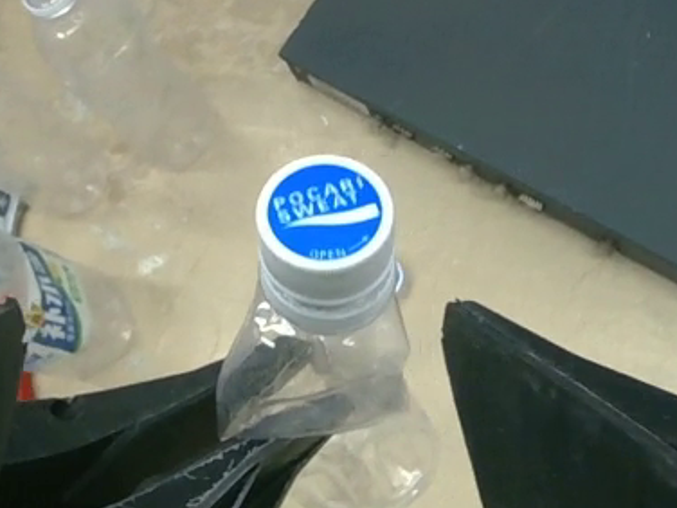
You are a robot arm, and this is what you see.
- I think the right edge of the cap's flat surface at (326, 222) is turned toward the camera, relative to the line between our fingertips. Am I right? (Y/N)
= Y
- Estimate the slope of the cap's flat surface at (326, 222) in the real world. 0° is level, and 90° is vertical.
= 17 deg
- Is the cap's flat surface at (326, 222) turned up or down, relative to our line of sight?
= up
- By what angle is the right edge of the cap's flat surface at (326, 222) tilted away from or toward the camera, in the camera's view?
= toward the camera by 4 deg
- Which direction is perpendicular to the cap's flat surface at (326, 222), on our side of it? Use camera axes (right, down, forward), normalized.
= [-0.05, -0.46, -0.89]
